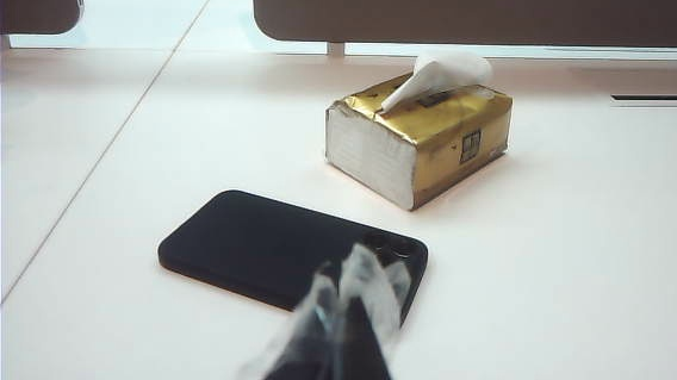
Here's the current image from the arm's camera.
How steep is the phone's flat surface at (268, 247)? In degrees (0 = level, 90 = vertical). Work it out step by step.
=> Normal (right, down, forward): [-0.01, -0.82, -0.58]
Up: [0.01, -0.82, -0.57]
Result: 1°.
